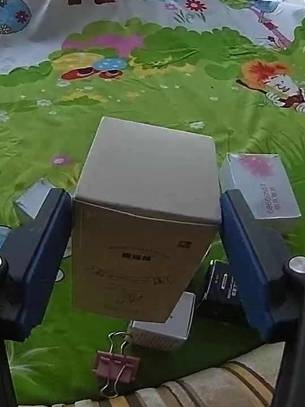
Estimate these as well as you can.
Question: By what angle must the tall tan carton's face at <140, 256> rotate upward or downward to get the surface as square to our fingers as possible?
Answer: turn it 16 deg upward

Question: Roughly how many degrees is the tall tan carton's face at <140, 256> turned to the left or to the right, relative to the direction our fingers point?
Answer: 5 deg to the left

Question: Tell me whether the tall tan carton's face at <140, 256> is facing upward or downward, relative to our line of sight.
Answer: downward

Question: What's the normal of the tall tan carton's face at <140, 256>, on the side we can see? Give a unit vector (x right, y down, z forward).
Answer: (-0.06, 0.74, -0.68)

